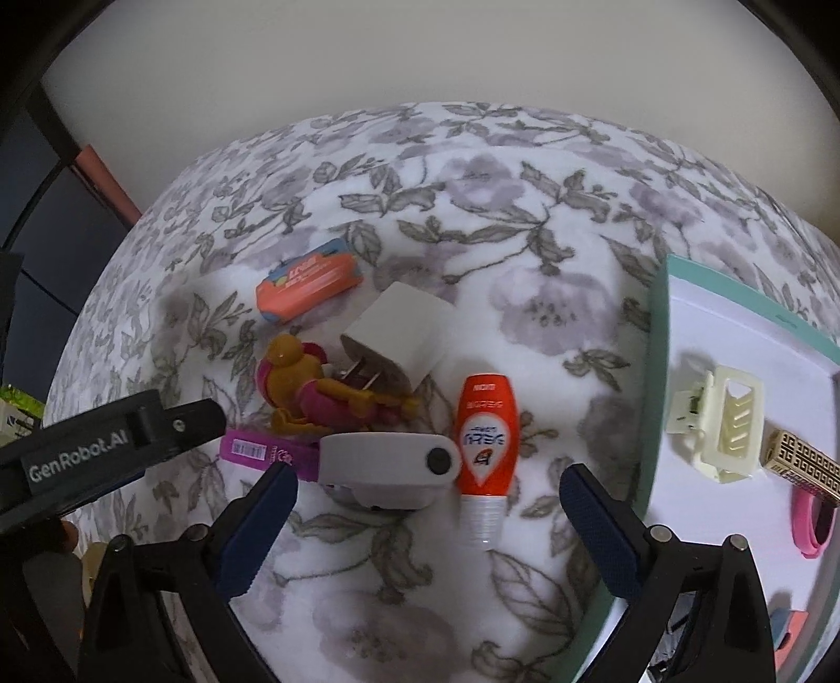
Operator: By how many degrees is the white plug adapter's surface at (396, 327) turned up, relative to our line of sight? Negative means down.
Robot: 39
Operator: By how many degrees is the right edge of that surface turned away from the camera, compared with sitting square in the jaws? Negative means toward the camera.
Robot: -3
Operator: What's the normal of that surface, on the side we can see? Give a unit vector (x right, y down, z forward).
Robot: [-0.07, -0.59, -0.80]
